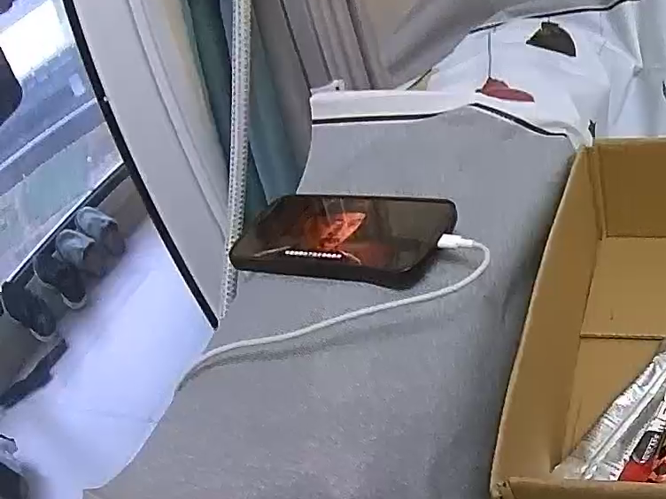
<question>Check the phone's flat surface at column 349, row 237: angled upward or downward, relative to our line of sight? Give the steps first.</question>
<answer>Normal (right, down, forward): (-0.33, -0.78, -0.53)
Result: up</answer>
